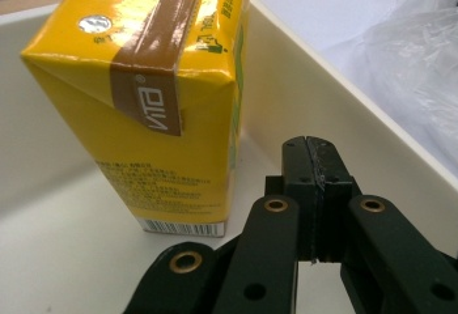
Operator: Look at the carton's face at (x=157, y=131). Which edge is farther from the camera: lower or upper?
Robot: Lower.
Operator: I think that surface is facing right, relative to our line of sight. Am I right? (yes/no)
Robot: No.
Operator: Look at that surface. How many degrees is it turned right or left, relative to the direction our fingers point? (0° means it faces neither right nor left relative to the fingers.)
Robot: 1° left.
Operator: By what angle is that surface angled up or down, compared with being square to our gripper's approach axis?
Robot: 40° down.
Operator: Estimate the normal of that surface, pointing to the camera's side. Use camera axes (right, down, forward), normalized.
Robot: (-0.10, 0.84, -0.53)
